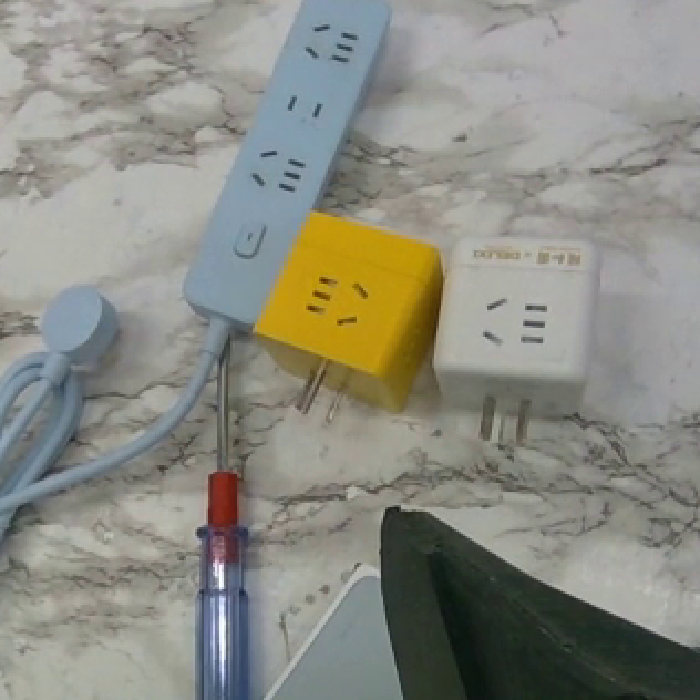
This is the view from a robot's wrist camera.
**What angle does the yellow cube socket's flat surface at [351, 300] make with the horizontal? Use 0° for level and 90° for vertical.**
2 degrees.

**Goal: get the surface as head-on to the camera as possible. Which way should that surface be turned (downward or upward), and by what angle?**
Turn it downward by 23 degrees.

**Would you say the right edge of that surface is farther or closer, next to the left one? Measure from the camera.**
Closer.

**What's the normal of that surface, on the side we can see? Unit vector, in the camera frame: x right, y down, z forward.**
x=-0.14, y=-0.33, z=-0.93

